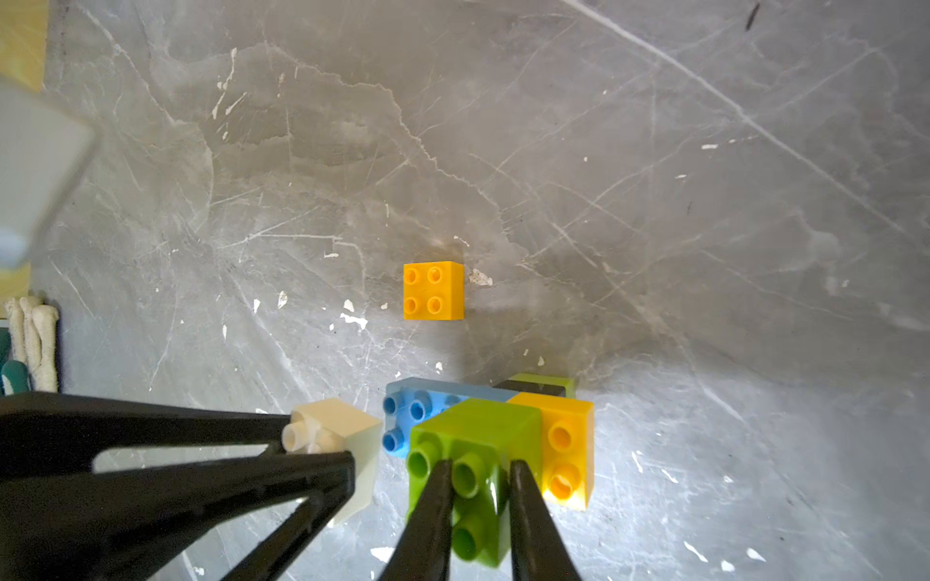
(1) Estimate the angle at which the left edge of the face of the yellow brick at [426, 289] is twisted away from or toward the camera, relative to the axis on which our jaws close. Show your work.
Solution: Normal (right, down, forward): x=-0.21, y=0.06, z=-0.98
Line between the fingertips: x=1.00, y=0.01, z=-0.04
Result: away by 9°
